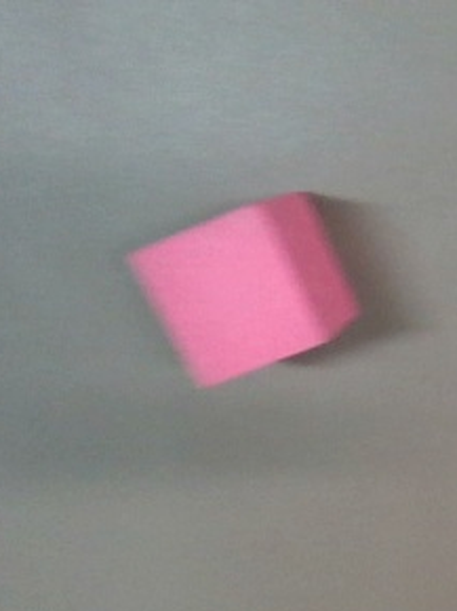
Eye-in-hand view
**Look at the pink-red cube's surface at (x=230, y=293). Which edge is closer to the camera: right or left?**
right

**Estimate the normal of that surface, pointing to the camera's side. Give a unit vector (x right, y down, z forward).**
(-0.37, 0.21, -0.91)

